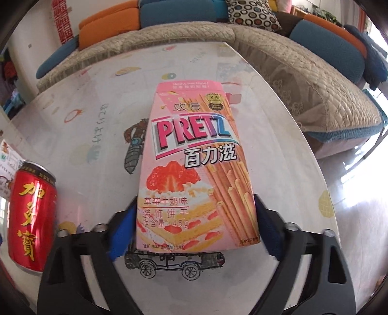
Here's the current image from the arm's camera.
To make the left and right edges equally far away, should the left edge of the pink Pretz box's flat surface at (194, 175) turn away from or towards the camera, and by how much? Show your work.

Normal (right, down, forward): [-0.01, -0.51, -0.86]
Result: 0 degrees

